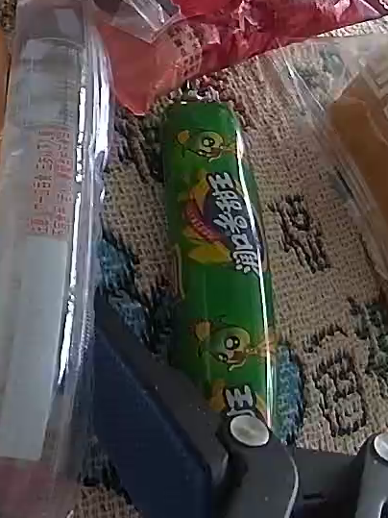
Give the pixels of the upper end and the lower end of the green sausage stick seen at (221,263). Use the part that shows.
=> (192,98) and (230,431)
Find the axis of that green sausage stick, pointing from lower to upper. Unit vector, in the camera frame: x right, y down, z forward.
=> x=-0.12, y=-0.89, z=0.45
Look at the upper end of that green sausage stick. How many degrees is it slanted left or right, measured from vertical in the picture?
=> 6 degrees left.
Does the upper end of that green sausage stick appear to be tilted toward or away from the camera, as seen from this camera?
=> Away.
